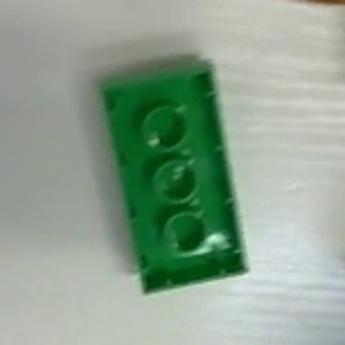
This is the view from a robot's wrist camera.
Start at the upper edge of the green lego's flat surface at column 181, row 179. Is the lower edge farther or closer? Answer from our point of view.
farther

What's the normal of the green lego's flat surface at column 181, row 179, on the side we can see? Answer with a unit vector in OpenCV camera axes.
(0.13, 0.33, -0.93)

